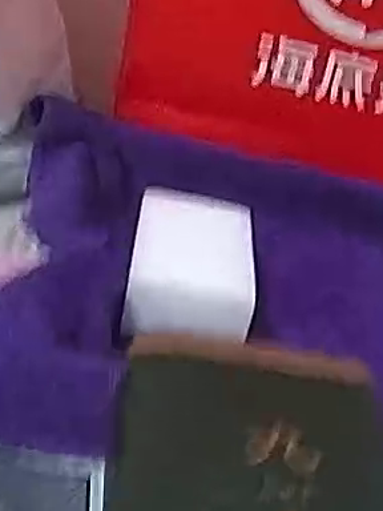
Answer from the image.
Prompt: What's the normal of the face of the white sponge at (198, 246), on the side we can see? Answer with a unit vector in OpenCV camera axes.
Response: (0.19, -0.86, -0.48)

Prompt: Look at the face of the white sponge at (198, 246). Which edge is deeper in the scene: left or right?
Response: right

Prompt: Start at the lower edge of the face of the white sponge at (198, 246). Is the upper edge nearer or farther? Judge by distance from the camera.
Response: farther

